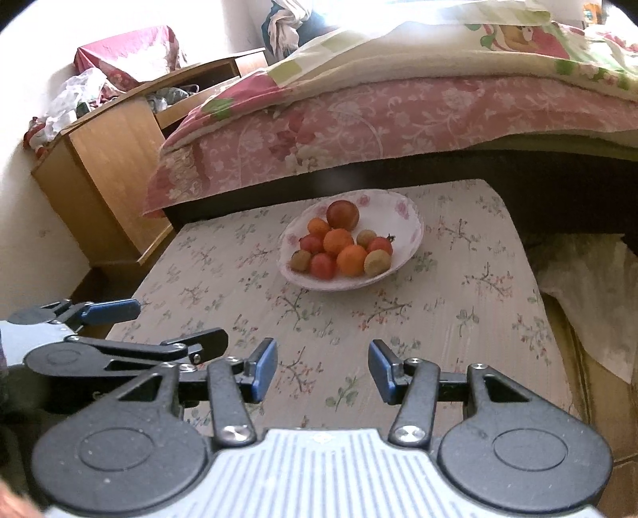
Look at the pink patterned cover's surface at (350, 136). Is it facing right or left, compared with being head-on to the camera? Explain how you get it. Normal (right, down, forward): [-0.33, 0.39, -0.86]
Result: Left.
